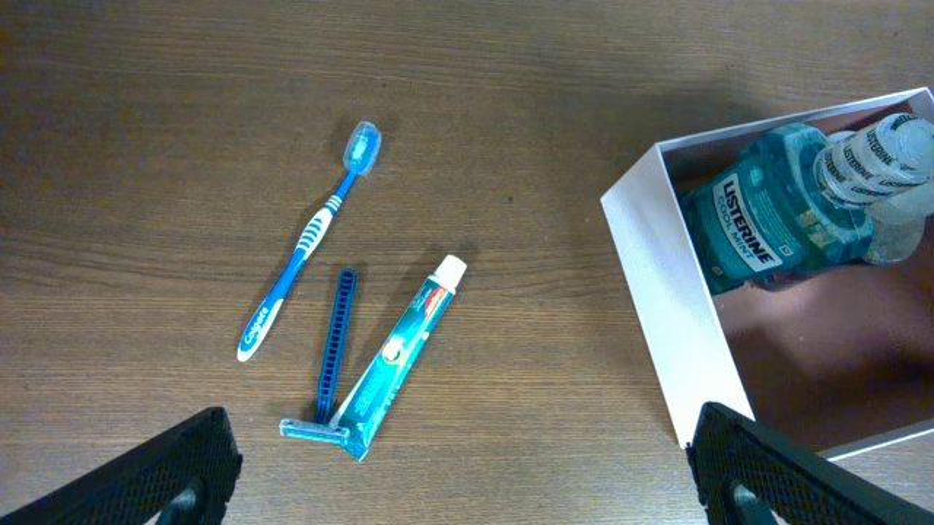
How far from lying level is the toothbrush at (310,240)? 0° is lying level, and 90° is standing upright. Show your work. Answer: Ends: upper (379,128); lower (238,360)
Axis, lower to upper (right, down, forward): (0.44, -0.87, 0.23)
Up: (0.07, -0.24, -0.97)
Result: 1 degree
